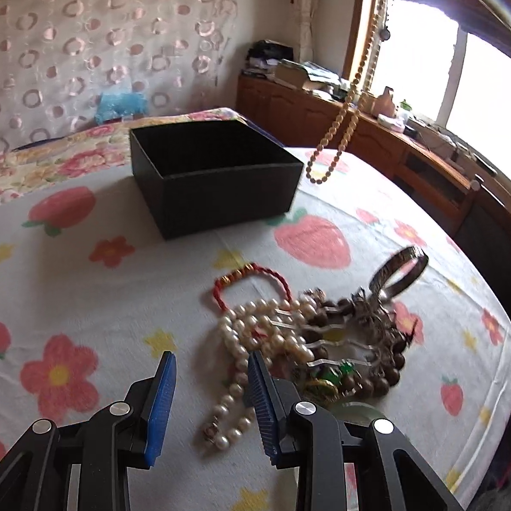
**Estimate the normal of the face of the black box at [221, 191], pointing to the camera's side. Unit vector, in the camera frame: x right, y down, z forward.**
x=0.50, y=0.68, z=-0.54

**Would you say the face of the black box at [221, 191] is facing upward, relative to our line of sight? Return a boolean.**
false

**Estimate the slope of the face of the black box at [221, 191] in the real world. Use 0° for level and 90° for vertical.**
90 degrees

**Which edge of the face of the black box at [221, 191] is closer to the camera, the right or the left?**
the left edge

